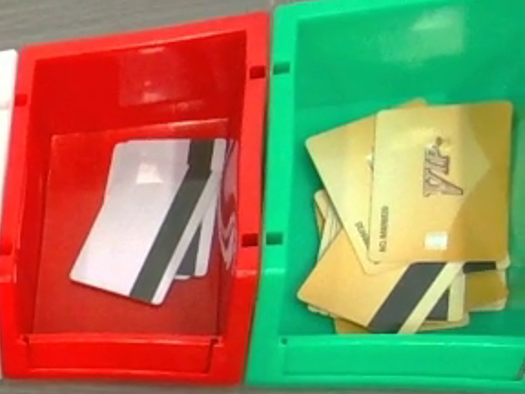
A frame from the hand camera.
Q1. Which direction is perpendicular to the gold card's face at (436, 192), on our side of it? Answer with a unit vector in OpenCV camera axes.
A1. x=0.10, y=-0.45, z=-0.89

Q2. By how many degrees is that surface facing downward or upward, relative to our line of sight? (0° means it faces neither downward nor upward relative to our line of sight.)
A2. Upward by 27 deg.

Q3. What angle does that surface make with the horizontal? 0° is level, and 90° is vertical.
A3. 3 deg.

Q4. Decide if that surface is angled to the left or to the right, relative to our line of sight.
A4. To the right.

